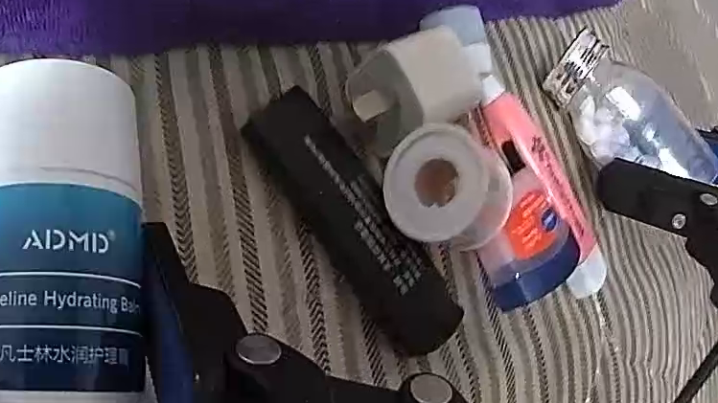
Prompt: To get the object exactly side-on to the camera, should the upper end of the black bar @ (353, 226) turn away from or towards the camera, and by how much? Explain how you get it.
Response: Ends: upper (264, 103); lower (433, 352)
Axis, lower to upper (right, down, forward): x=-0.59, y=-0.80, z=-0.09
Result: Turn it away from the camera by 7 degrees.

